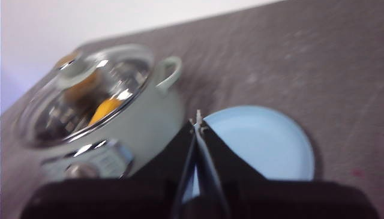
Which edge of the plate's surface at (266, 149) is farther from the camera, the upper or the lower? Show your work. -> Normal (right, down, forward): [-0.39, -0.67, -0.63]
Result: the upper edge
